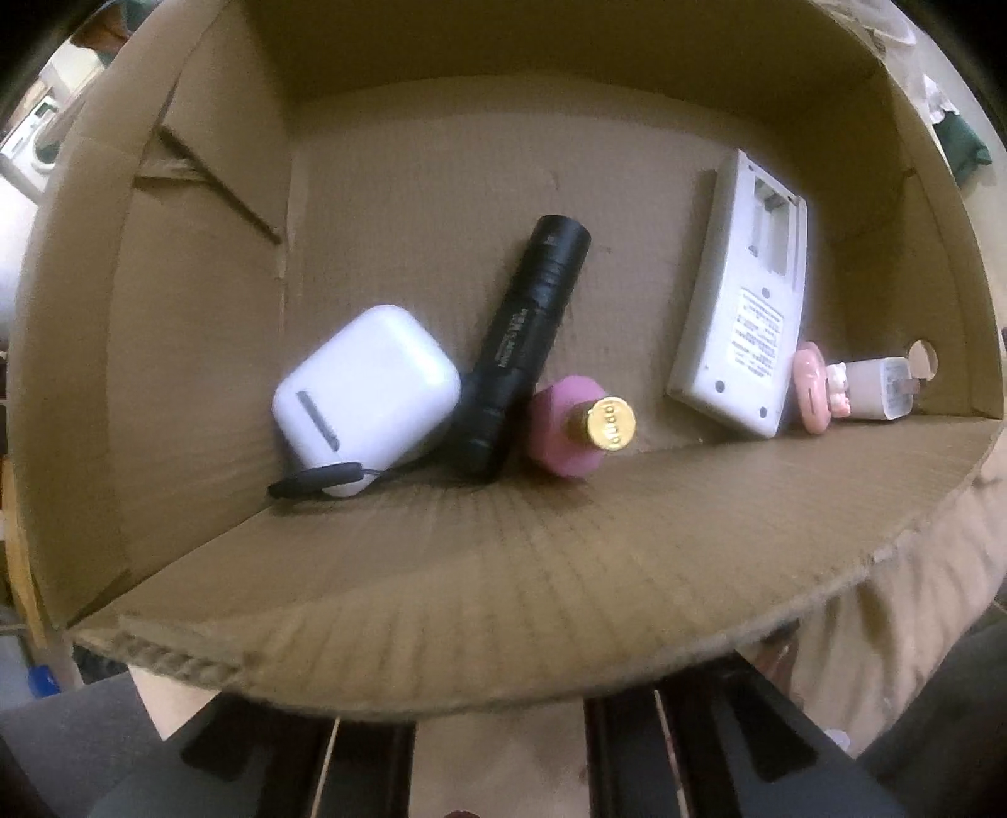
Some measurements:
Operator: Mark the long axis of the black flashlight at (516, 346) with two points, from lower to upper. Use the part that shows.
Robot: (464, 477) and (568, 217)
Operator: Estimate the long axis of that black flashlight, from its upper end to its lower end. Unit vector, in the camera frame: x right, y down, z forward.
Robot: [-0.37, 0.93, -0.08]
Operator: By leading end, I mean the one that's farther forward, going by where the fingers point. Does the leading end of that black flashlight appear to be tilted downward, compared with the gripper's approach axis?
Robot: no
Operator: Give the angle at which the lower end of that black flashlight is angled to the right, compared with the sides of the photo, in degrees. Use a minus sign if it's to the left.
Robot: -22
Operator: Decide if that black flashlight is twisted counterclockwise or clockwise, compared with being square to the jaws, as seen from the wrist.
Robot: clockwise
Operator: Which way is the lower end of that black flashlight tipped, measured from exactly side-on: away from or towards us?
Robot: towards us
